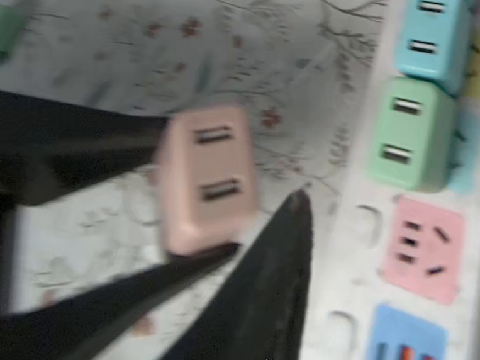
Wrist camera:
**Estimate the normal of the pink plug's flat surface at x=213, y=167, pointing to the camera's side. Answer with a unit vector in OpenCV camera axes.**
(0.25, -0.28, -0.93)

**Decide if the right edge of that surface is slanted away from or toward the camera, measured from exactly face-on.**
away

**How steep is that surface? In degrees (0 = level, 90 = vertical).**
52°

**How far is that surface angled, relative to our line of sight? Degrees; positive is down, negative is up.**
-18

